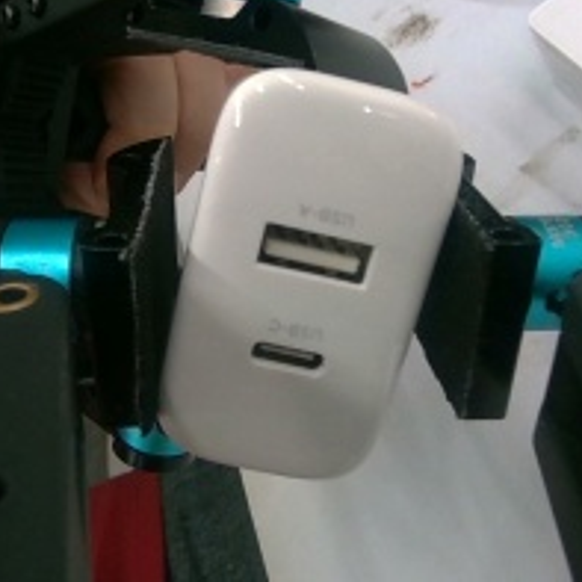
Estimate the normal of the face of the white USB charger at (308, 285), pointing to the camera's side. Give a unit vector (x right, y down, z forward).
(0.08, 0.28, -0.96)
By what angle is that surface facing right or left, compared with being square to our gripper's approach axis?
1° left
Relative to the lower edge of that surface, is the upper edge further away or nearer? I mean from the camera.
Nearer
